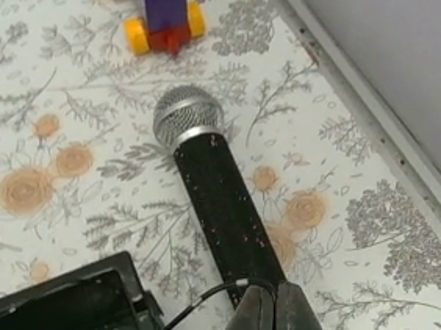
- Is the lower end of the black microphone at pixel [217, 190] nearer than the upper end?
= yes
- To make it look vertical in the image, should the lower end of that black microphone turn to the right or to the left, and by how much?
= turn it 22 deg to the left
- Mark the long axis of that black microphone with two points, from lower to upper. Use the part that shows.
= [257, 291] and [176, 86]
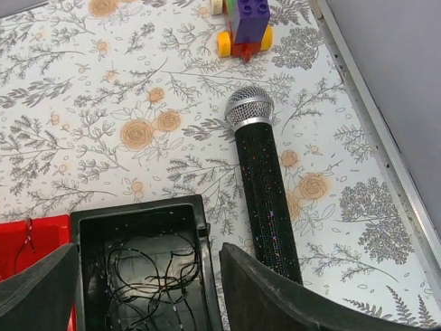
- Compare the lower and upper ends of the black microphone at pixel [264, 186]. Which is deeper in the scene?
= the upper end
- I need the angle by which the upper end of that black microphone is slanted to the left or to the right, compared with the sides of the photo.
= 10 deg to the left
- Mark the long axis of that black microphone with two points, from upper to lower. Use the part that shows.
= [245, 87] and [281, 285]
